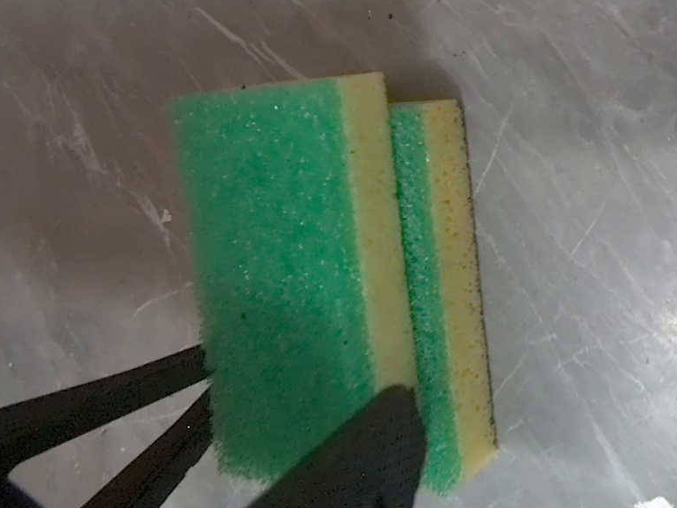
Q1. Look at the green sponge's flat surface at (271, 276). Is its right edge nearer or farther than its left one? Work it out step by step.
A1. Normal (right, down, forward): x=-0.75, y=0.25, z=-0.61
Result: Nearer

